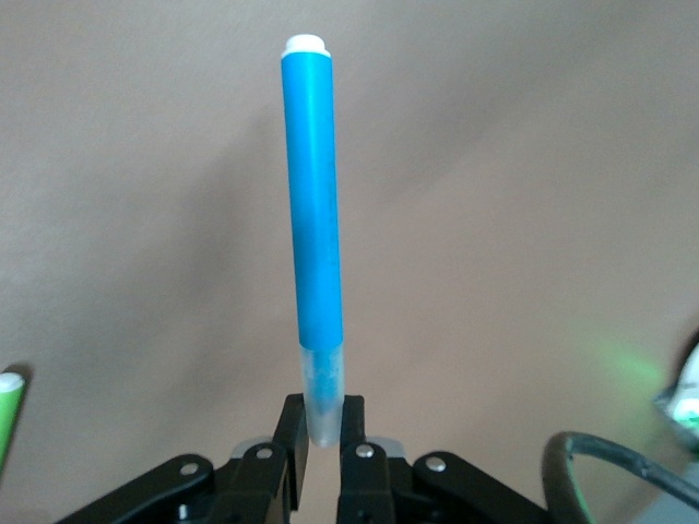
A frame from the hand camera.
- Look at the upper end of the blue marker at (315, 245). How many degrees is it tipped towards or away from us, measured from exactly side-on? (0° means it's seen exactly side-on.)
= 19 degrees towards us
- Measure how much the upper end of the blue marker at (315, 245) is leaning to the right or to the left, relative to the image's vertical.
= 3 degrees to the left
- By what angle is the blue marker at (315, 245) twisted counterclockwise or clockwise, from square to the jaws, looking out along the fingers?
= 0 degrees
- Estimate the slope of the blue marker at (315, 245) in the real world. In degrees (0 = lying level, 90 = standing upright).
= 4 degrees
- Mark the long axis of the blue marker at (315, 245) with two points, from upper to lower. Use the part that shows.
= (306, 35) and (324, 446)
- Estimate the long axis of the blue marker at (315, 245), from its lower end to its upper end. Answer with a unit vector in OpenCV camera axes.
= x=-0.02, y=-0.95, z=-0.30
